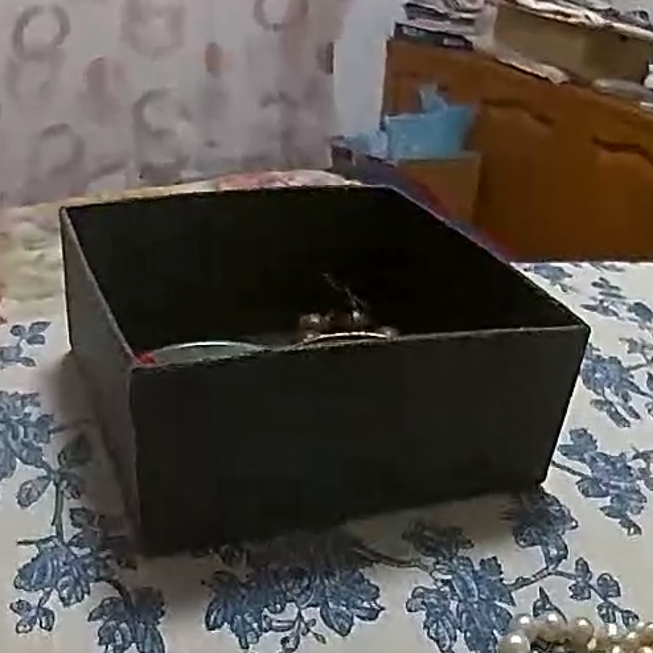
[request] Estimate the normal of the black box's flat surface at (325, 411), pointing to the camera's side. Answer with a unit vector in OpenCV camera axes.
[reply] [0.38, 0.45, -0.81]
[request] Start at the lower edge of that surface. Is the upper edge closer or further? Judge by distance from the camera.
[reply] closer
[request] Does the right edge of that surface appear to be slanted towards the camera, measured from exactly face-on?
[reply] nope
